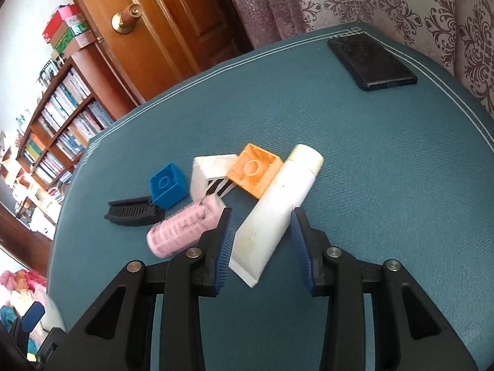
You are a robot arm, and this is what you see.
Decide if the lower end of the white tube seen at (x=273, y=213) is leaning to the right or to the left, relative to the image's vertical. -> Left.
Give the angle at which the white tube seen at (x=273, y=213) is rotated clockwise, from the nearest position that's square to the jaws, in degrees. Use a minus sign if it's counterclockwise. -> 33
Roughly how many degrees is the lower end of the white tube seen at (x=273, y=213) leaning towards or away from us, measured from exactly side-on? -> 0 degrees.
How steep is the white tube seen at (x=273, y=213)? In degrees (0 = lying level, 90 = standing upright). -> 11 degrees.
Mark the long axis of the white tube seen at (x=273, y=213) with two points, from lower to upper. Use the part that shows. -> (x=234, y=277) and (x=310, y=147)
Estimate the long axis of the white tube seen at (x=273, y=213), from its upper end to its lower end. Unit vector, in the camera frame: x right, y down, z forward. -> [-0.51, 0.86, -0.05]
